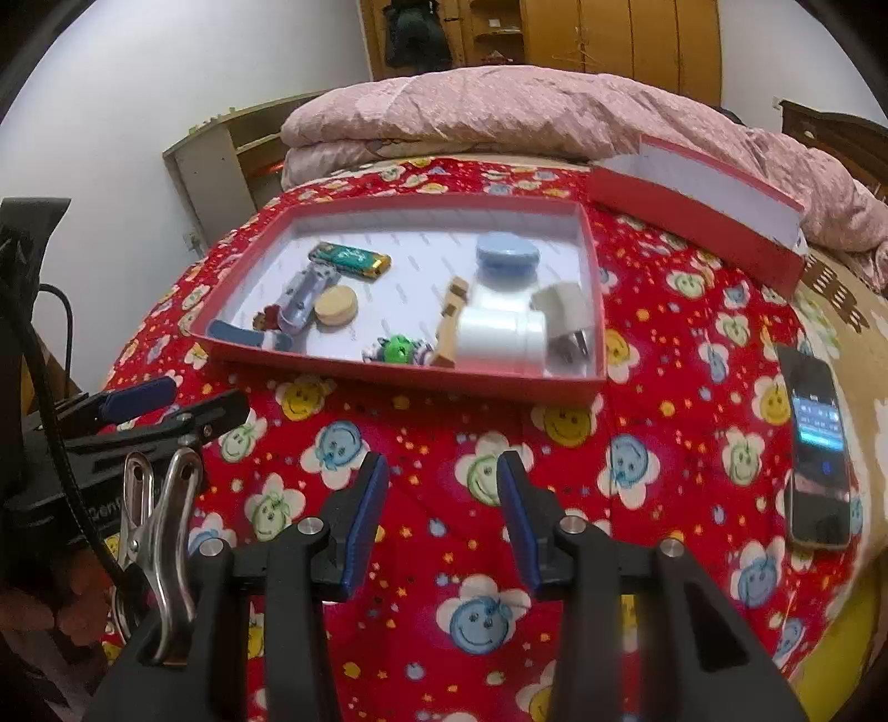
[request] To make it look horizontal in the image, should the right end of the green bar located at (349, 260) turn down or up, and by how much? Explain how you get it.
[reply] Ends: right (388, 271); left (309, 249)
Result: turn it up by 16 degrees
